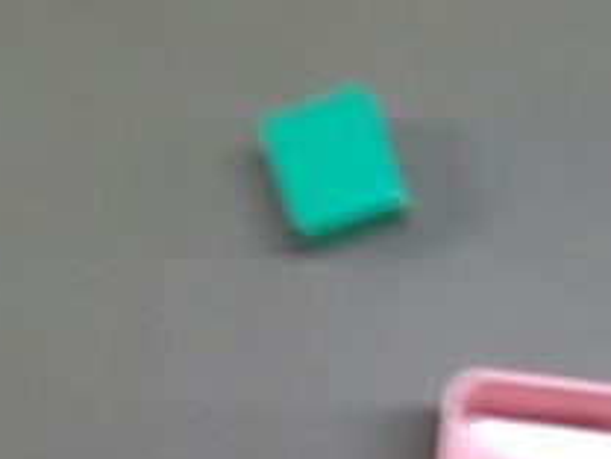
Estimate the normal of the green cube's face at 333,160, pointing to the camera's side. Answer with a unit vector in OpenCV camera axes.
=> (-0.11, -0.19, -0.98)
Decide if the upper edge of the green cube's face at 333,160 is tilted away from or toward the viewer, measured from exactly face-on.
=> Away.
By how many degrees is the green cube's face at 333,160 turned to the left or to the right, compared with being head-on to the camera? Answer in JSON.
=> {"direction": "left", "degrees": 5}
